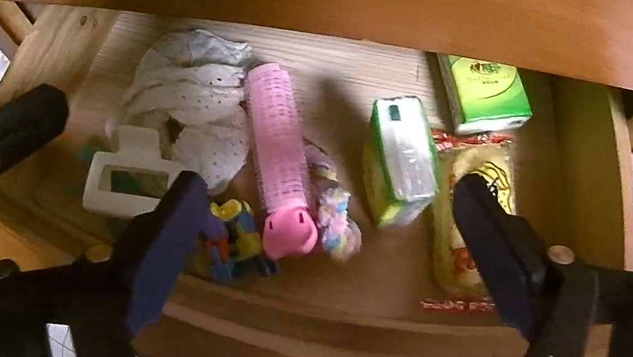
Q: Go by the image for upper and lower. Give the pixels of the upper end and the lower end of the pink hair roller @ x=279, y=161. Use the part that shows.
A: x=266, y=63 and x=295, y=258
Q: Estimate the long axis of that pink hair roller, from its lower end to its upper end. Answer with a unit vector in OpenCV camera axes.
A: (-0.18, -0.93, 0.31)
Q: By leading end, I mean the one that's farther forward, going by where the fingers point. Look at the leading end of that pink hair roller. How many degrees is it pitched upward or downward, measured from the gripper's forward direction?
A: Upward by 41 degrees
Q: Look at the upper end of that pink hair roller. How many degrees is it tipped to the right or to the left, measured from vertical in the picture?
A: To the left by 8 degrees
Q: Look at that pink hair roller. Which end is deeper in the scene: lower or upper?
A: The upper end
